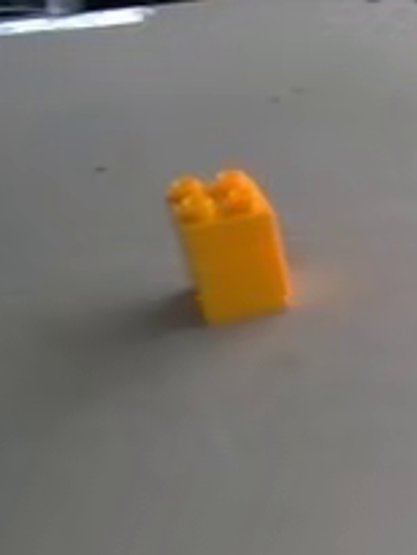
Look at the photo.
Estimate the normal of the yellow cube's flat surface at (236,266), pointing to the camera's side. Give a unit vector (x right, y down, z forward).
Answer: (0.10, 0.36, -0.93)
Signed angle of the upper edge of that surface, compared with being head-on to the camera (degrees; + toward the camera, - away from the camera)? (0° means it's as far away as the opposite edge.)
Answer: 20
